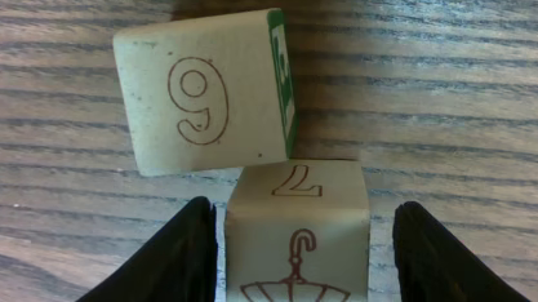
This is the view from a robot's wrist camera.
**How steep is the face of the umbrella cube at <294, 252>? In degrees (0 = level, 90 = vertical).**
6 deg

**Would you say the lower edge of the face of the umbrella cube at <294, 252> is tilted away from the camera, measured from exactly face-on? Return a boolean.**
true

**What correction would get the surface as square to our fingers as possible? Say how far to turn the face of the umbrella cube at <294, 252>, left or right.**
0 deg

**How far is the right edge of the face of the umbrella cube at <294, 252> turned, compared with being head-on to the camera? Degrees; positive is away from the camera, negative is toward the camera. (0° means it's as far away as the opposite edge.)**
-3

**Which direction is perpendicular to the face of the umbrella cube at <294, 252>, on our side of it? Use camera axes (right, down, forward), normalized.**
x=-0.11, y=0.26, z=-0.96

